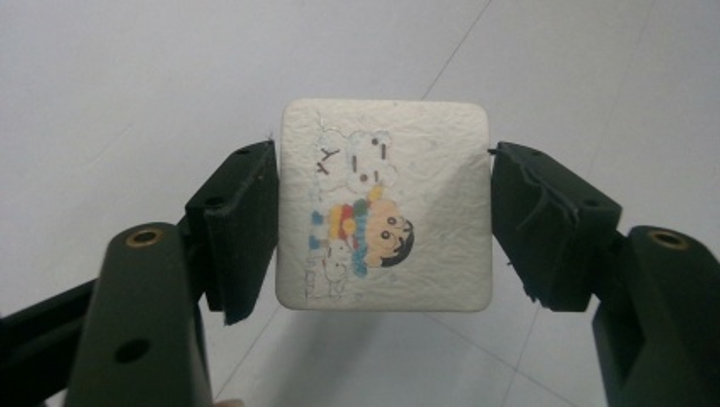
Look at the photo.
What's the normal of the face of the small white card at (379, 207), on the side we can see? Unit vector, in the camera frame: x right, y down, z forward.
x=0.08, y=-0.12, z=-0.99
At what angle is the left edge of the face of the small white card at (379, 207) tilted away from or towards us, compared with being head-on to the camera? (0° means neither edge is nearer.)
8° towards us.
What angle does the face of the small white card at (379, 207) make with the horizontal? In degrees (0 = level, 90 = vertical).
18°.
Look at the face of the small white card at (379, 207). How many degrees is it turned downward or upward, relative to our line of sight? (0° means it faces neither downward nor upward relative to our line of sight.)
6° upward.
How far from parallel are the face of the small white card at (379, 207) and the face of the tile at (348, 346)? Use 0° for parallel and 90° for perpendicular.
20°.
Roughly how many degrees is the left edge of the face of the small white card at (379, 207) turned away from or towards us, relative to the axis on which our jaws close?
5° towards us.
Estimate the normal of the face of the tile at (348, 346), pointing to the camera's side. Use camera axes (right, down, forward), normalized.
x=0.00, y=-0.44, z=-0.90
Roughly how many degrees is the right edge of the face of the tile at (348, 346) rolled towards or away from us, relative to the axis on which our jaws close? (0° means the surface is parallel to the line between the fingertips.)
0°.
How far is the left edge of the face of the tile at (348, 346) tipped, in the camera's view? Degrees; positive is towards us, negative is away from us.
-1
